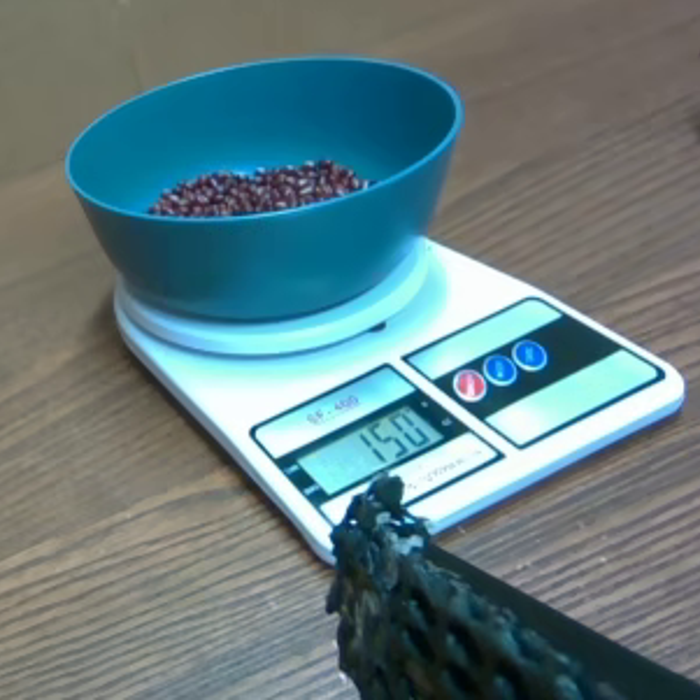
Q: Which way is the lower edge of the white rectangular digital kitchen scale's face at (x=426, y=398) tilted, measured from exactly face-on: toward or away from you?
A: Toward.
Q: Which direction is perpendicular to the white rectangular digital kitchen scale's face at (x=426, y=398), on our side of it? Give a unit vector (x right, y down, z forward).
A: [0.05, -0.72, -0.69]
